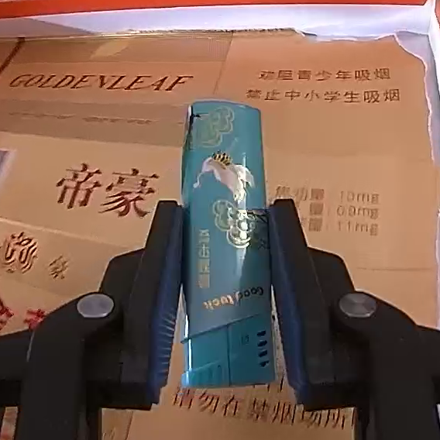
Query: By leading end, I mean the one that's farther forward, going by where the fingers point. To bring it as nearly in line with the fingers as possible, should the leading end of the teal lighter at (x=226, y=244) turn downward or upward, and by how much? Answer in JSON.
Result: {"turn": "down", "degrees": 41}
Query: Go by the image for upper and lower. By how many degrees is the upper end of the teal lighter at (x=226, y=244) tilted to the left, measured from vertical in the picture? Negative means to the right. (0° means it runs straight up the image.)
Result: 2
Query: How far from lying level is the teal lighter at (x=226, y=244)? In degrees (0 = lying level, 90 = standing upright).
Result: 10 deg.
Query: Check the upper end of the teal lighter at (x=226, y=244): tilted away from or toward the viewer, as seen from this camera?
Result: Away.
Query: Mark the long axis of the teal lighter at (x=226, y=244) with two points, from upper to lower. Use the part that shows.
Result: (x=222, y=100) and (x=231, y=386)
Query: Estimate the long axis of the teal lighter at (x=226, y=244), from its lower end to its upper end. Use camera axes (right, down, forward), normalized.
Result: x=-0.02, y=-0.95, z=0.32
